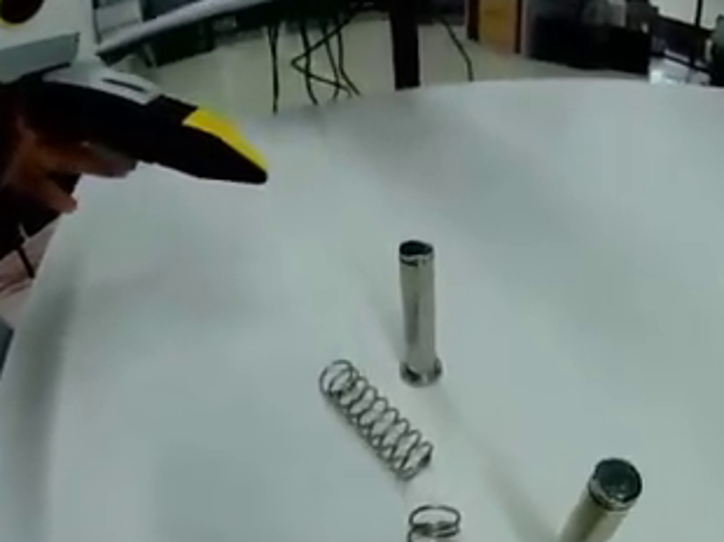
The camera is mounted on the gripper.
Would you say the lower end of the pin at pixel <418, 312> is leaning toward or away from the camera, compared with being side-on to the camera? Away from the camera
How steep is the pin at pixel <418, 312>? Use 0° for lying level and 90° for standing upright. 88 degrees
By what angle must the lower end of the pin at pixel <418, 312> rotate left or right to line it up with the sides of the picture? Turn it 2 degrees left
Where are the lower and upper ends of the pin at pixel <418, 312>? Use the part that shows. <421, 384> and <415, 241>
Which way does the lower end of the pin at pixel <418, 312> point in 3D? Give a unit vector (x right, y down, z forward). [0.11, 0.81, 0.57]
